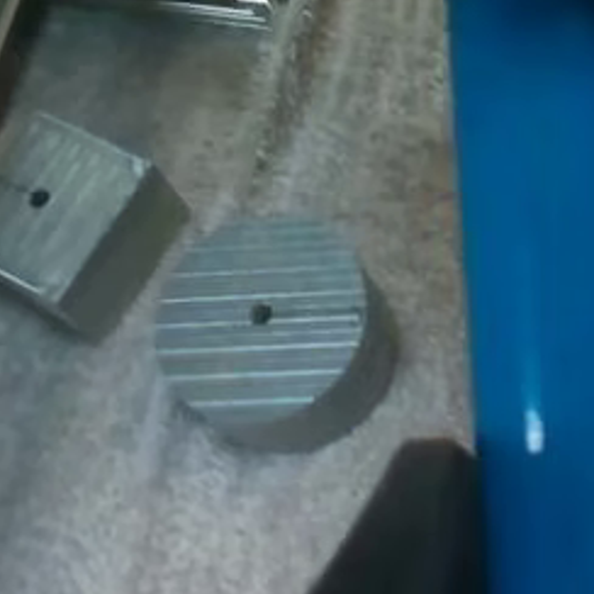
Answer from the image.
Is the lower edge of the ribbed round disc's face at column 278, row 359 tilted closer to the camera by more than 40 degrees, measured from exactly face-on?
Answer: No
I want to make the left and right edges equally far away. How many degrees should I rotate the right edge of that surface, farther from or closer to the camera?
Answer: Turn it farther from the camera by 18 degrees
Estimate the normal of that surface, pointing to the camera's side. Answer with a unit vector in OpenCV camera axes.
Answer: [-0.28, -0.33, -0.90]
